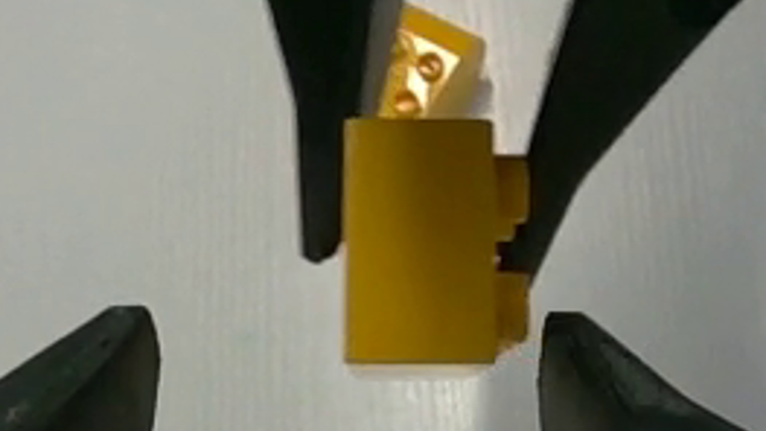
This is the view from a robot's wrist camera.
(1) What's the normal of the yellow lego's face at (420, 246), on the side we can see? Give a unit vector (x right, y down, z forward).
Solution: (-0.03, -0.16, -0.99)
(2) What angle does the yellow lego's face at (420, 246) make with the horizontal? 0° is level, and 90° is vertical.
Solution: 10°
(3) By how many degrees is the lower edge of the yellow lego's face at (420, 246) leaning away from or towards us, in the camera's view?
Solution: Towards us by 8°
